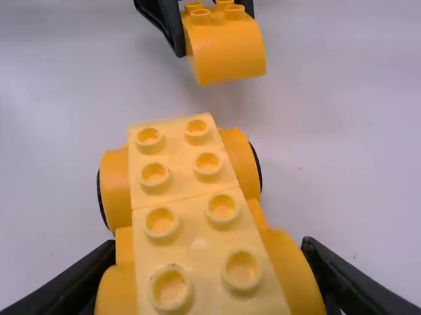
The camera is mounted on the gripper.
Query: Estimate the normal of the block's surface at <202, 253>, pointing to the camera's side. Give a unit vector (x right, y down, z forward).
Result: [-0.07, -0.64, -0.76]
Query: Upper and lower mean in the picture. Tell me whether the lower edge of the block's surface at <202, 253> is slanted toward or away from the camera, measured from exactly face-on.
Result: toward the camera
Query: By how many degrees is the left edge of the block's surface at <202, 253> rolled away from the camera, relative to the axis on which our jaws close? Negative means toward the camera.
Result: 3
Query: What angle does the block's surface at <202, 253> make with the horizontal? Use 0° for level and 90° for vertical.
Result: 3°
